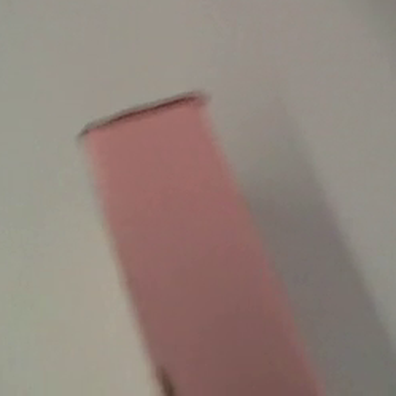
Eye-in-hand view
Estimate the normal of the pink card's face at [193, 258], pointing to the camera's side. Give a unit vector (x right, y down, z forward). (0.06, -0.28, -0.96)
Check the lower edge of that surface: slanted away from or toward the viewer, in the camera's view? Toward the viewer.
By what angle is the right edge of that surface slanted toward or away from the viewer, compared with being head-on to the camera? 3° away from the viewer.
